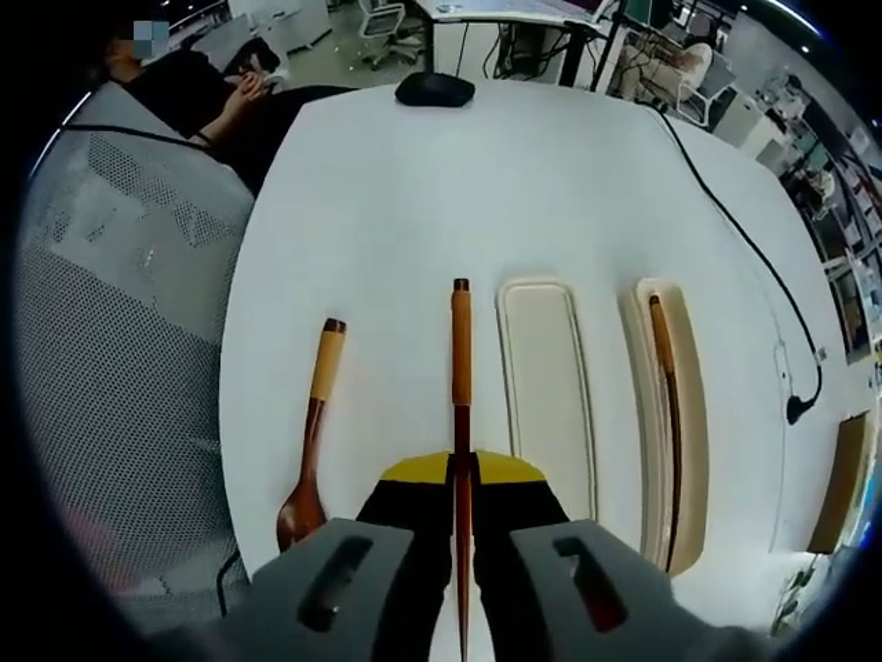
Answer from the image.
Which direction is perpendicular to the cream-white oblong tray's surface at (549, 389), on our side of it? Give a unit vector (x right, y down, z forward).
x=-0.04, y=-0.30, z=-0.95
